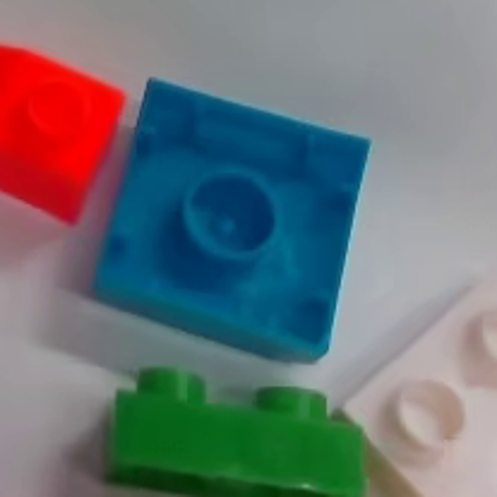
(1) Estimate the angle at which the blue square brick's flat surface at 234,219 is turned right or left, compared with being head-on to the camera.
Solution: 7° right.
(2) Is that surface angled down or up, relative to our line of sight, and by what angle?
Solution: 17° up.
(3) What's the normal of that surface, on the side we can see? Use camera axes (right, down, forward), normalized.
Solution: [0.13, -0.28, -0.95]
